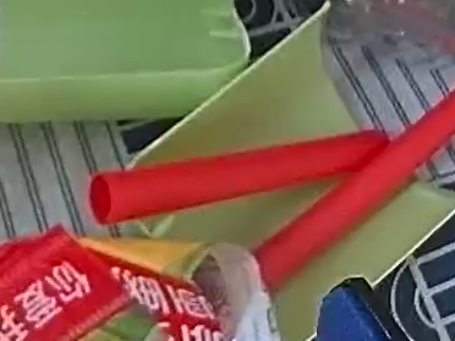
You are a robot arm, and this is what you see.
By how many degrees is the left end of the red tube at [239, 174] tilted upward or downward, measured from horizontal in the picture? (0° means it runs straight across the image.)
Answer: downward by 11 degrees
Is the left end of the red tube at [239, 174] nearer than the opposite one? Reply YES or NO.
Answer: YES
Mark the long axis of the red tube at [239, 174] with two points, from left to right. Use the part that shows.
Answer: [89, 202] and [388, 143]
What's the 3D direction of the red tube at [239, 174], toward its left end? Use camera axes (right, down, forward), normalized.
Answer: x=-0.77, y=0.14, z=-0.62
